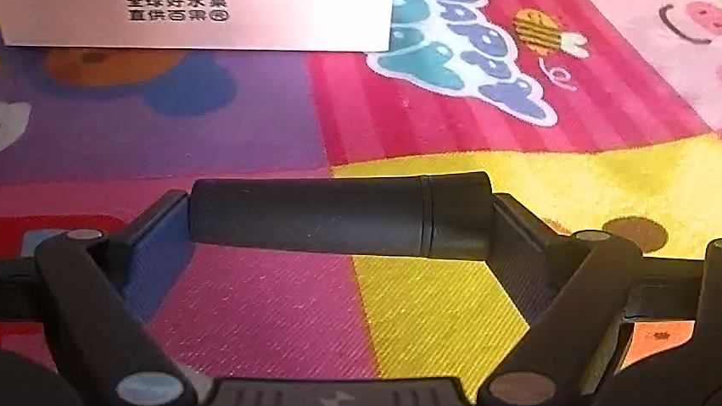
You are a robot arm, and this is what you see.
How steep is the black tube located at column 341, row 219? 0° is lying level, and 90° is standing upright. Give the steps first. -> Ends: left column 188, row 214; right column 493, row 217
Axis, right to left (right, down, forward): x=-1.00, y=0.00, z=0.06
Up: x=0.06, y=-0.67, z=-0.74
Result: 6 degrees
